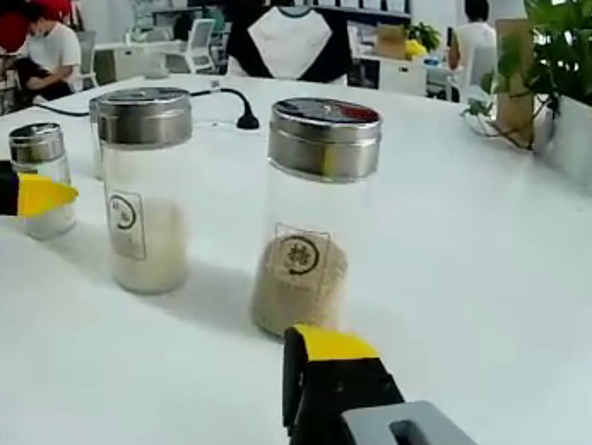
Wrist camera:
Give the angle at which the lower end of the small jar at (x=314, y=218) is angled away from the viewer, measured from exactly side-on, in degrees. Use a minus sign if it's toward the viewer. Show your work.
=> Ends: lower (x=287, y=336); upper (x=328, y=99)
Axis, upper to lower (right, down, forward): (-0.12, 0.86, 0.50)
Result: 32
